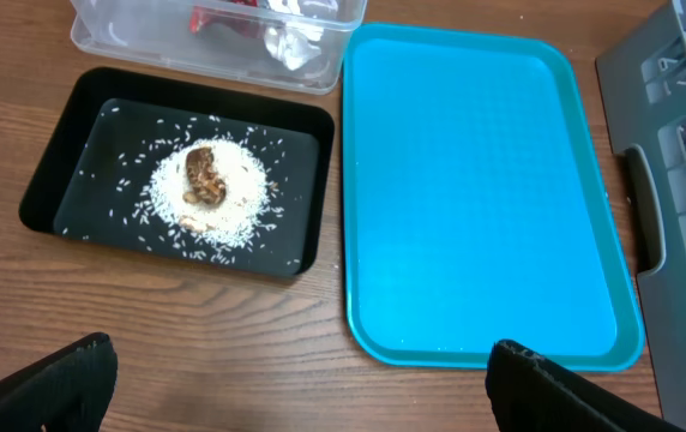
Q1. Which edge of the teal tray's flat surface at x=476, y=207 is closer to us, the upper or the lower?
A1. lower

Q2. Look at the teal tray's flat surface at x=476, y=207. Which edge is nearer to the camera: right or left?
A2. left

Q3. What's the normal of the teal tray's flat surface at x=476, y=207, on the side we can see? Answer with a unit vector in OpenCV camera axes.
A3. x=0.20, y=-0.35, z=-0.91

